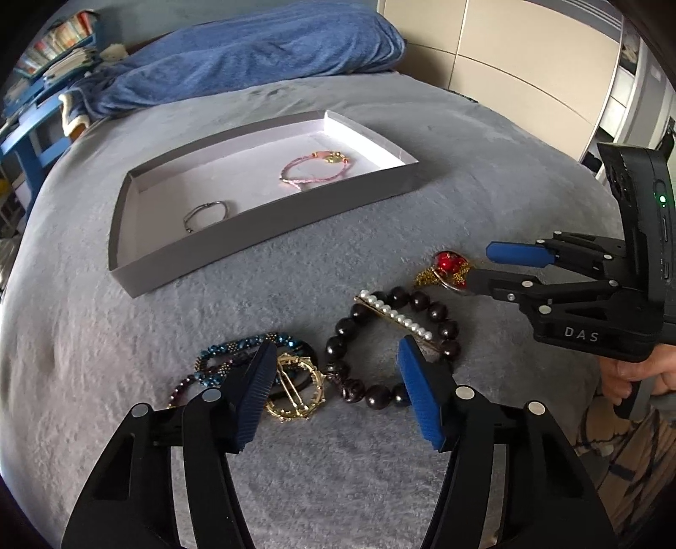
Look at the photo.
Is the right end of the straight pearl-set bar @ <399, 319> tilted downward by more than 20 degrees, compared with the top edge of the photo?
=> yes
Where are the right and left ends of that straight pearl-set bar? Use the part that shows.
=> <441, 346> and <357, 292>
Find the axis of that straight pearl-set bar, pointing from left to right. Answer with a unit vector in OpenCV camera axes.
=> [0.84, 0.53, -0.05]
